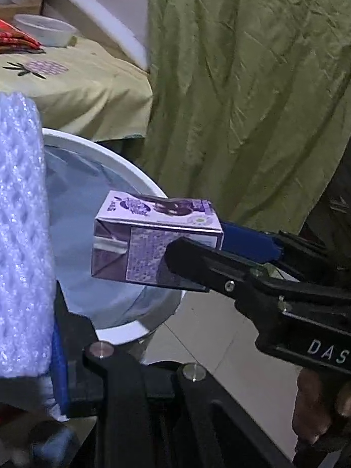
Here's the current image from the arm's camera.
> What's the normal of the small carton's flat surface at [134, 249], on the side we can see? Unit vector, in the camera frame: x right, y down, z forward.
(0.03, 0.35, -0.94)
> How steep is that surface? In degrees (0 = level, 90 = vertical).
72°
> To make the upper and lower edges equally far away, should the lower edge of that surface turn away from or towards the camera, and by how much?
Turn it 23° towards the camera
